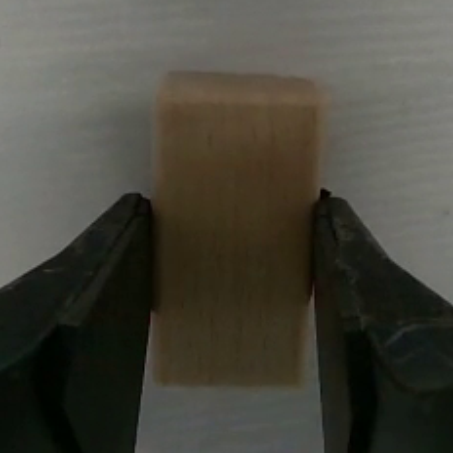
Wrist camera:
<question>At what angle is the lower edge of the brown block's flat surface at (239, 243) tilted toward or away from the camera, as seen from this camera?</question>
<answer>23° away</answer>
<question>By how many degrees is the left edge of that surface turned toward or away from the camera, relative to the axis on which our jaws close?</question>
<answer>3° toward</answer>
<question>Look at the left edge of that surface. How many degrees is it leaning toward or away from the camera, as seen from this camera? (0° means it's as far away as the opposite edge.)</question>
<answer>0°</answer>
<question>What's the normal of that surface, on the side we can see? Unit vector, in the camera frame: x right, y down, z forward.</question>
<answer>x=-0.01, y=0.37, z=-0.93</answer>
